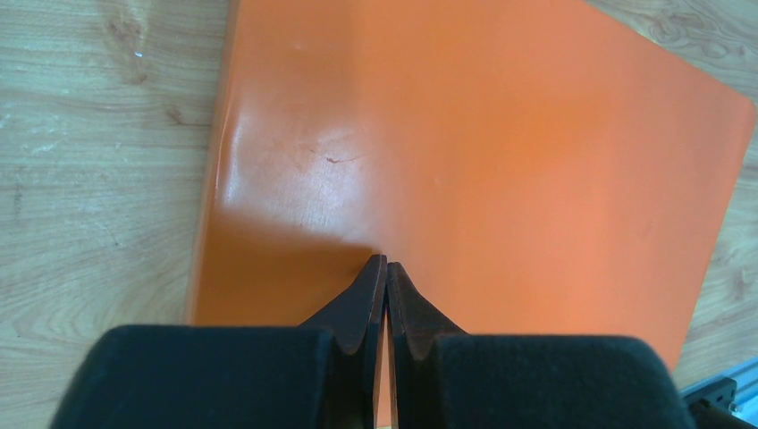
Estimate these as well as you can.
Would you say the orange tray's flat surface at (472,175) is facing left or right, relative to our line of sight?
right
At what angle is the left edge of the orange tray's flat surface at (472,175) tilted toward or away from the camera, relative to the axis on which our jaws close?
26° toward
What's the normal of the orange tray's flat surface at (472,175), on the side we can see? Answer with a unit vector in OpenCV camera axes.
(0.42, 0.15, -0.90)
